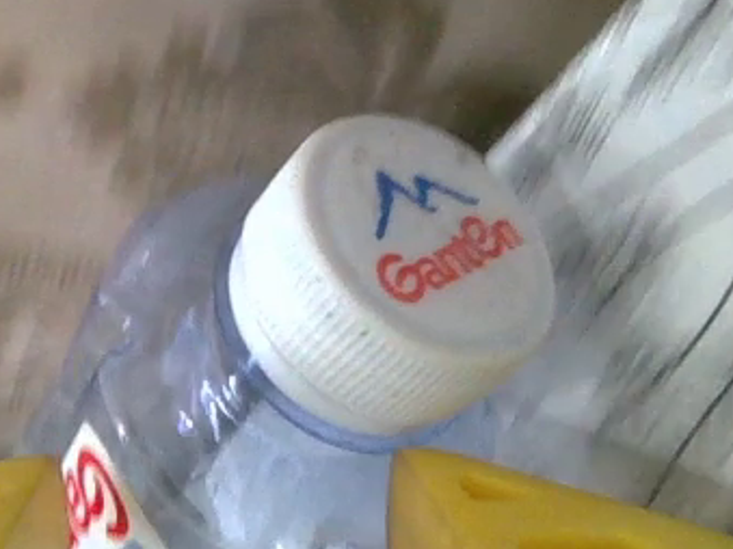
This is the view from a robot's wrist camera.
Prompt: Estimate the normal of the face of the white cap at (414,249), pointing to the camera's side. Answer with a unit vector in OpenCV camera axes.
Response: x=0.41, y=-0.44, z=-0.80

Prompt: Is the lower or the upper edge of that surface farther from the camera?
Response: upper

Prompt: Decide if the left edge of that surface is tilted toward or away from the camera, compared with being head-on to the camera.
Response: toward

